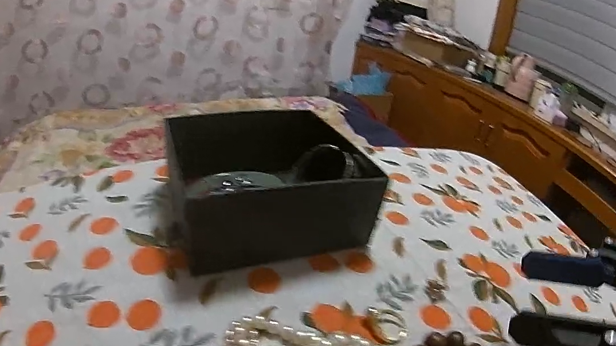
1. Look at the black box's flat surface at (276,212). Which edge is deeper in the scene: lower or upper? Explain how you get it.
Normal (right, down, forward): (0.40, 0.49, -0.77)
Result: the lower edge
